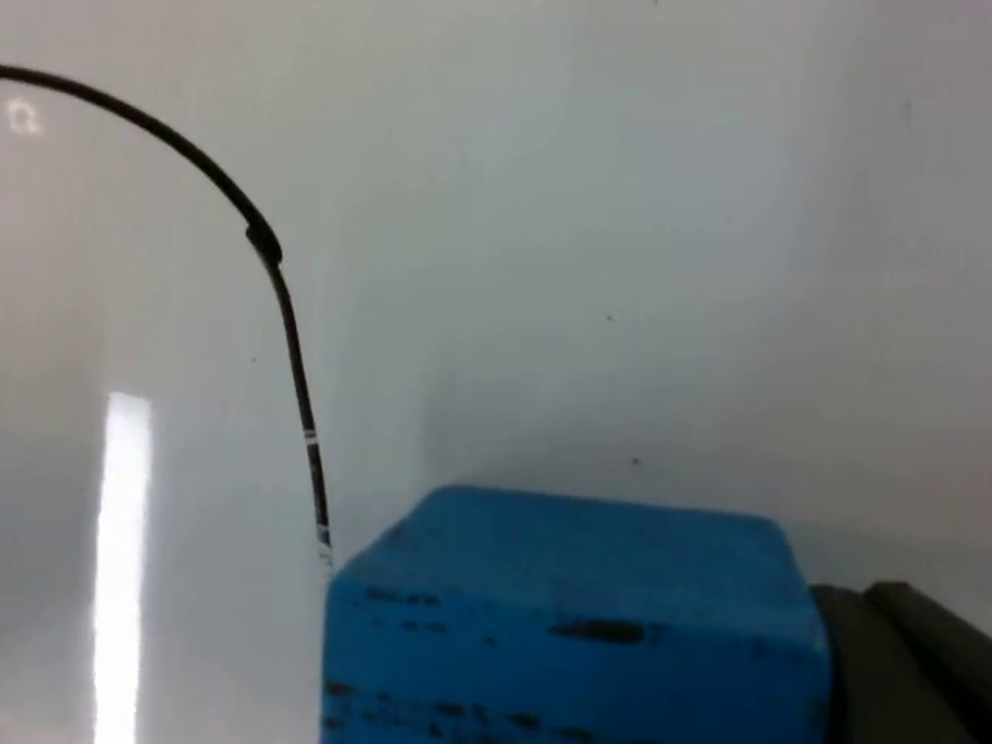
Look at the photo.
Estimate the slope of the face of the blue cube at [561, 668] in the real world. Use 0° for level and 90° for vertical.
1°.
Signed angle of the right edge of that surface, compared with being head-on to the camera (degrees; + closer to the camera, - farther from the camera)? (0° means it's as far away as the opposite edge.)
10
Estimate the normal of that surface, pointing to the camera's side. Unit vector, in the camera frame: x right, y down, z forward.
(-0.23, 0.04, -0.97)
